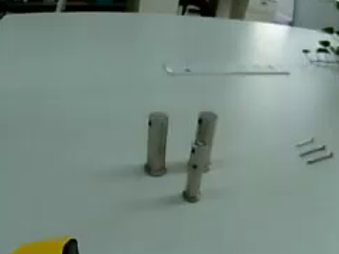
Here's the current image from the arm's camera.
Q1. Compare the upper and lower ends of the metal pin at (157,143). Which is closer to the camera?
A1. The upper end.

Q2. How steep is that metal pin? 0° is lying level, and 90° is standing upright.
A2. 62 degrees.

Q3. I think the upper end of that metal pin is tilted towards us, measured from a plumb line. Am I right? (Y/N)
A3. N

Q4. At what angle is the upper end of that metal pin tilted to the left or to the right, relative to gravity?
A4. 7 degrees to the left.

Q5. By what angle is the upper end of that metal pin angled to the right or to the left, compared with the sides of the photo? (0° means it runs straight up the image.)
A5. 5 degrees to the right.

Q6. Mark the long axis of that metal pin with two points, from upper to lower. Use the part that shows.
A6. (160,112) and (154,175)

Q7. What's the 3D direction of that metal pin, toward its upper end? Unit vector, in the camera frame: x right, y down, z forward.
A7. (0.10, -0.98, -0.14)

